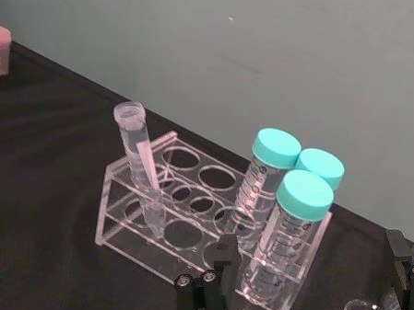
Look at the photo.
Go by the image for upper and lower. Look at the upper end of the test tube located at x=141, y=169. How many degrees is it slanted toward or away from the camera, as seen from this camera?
Toward by 36°.
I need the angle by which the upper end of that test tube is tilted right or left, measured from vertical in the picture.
Left by 16°.
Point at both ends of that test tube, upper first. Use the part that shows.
x=123, y=102 and x=160, y=237
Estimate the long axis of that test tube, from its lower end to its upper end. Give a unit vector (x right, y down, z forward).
(-0.13, -0.81, -0.57)
